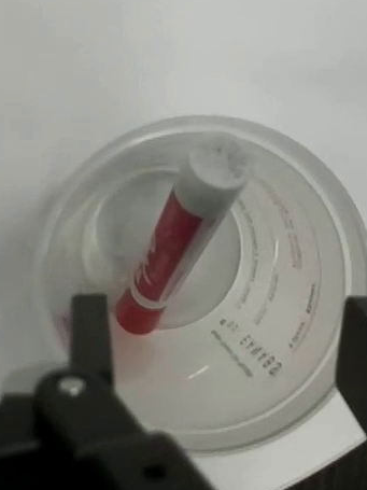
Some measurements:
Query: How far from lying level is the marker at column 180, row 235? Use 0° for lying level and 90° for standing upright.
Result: 56 degrees
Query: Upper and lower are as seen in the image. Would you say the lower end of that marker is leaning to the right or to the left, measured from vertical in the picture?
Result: To the left
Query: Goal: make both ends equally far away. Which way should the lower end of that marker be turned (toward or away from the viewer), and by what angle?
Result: Turn it 60 degrees toward the viewer
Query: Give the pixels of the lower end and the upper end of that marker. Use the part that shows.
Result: column 126, row 331 and column 235, row 138
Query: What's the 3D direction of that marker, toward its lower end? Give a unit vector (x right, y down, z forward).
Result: [-0.26, 0.45, 0.85]
